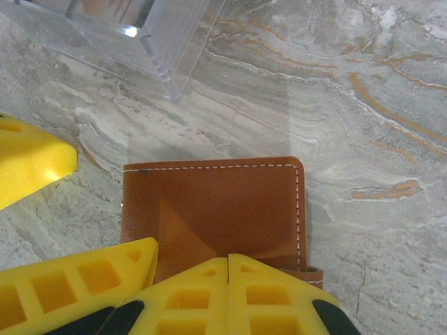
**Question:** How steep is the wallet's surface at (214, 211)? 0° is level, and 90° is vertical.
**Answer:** 2°.

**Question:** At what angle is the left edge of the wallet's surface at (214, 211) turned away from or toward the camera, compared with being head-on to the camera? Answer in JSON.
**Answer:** {"direction": "away", "degrees": 18}

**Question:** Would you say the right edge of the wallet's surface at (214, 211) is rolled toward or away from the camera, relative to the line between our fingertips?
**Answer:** Toward.

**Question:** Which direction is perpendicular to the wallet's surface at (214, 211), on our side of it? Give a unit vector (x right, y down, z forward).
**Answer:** [-0.27, -0.08, -0.96]

